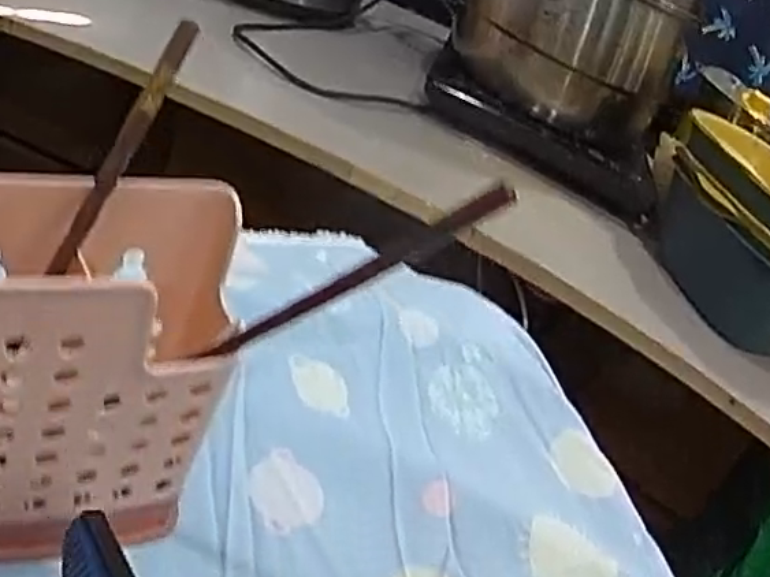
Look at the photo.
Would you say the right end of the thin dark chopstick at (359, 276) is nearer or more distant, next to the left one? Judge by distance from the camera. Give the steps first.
Ends: right (514, 190); left (200, 358)
Axis, left to right (right, down, forward): x=0.82, y=-0.40, z=-0.41
Result: Nearer.
